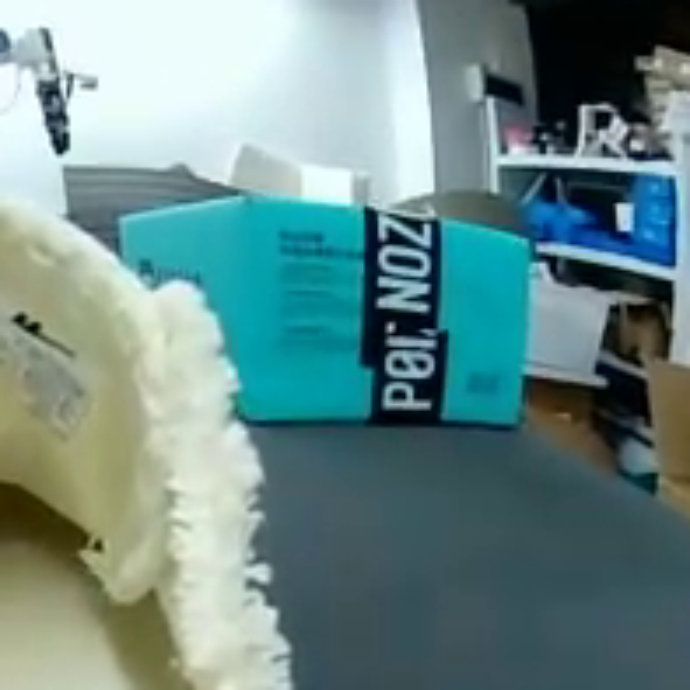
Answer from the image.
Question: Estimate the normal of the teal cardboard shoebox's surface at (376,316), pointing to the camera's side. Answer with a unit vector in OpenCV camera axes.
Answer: [0.46, 0.17, -0.87]

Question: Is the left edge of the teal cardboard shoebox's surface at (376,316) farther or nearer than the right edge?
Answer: Nearer

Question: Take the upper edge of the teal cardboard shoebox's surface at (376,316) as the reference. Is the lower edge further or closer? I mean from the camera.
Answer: Further

